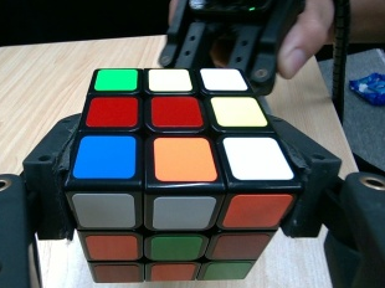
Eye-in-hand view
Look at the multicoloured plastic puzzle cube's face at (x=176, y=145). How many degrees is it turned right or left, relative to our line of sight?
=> right by 6 degrees
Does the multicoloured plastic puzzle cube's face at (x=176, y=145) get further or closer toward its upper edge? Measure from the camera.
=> further
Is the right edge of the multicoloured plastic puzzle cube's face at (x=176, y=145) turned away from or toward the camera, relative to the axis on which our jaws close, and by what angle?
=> 0 degrees
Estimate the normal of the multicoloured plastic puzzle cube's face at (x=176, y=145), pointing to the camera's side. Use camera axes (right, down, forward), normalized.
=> (0.12, -0.65, -0.75)
